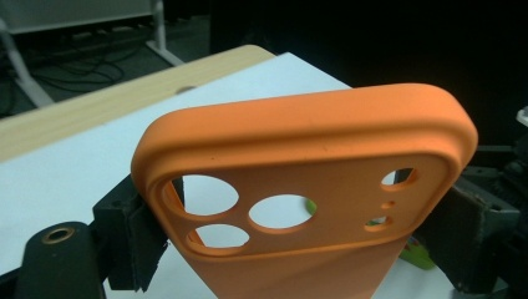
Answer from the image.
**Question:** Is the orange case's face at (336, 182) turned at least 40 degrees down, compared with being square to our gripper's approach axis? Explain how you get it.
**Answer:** Normal (right, down, forward): [0.03, 0.68, -0.74]
Fingers: [0.00, -0.30, 0.95]
Result: No

